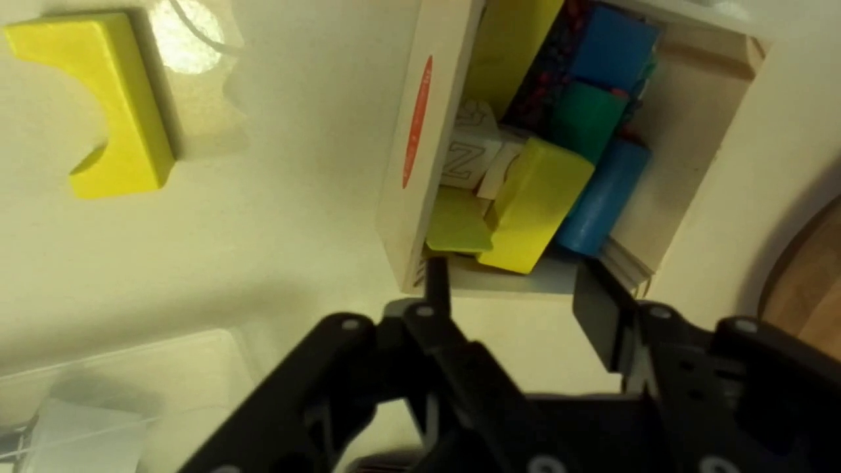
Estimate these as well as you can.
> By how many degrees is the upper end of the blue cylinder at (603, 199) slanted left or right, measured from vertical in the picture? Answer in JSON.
{"direction": "right", "degrees": 29}
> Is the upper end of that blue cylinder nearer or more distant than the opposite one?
Nearer.
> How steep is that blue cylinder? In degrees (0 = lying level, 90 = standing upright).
1 degree.
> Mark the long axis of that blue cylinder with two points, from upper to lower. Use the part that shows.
(634, 142) and (573, 252)
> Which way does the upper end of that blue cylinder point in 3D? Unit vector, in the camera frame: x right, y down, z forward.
(0.33, -0.85, -0.42)
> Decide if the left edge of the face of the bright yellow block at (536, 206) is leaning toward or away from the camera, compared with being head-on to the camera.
Toward.
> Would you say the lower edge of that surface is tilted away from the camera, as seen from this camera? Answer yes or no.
Yes.
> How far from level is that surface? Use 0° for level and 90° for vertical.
5 degrees.
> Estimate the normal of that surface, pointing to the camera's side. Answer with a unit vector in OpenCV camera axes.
(0.17, 0.51, -0.85)
